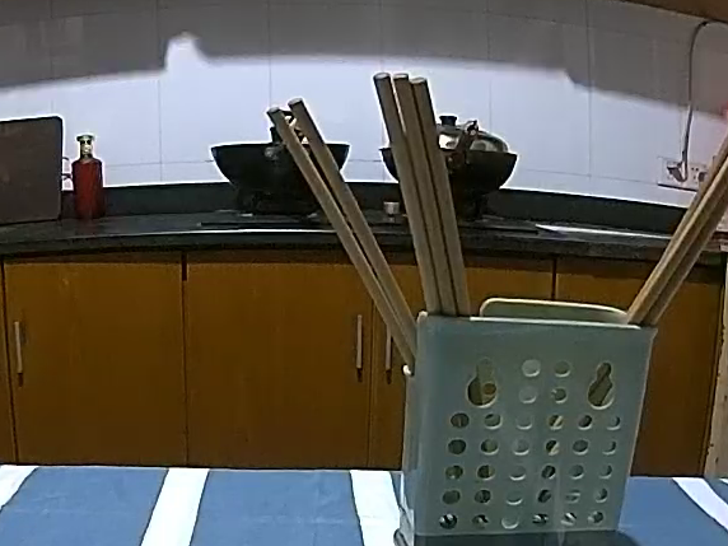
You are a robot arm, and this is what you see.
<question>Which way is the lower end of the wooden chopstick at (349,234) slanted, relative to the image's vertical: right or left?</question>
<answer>Right.</answer>
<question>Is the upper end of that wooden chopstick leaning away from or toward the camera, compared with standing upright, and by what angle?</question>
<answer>Toward by 17°.</answer>
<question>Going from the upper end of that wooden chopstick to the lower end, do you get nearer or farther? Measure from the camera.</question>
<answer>Farther.</answer>
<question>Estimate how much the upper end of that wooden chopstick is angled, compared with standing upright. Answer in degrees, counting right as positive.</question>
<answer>-31</answer>
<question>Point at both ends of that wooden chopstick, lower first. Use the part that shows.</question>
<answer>(422,362) and (272,109)</answer>
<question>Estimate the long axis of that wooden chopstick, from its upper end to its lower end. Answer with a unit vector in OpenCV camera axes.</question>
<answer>(0.47, 0.82, 0.34)</answer>
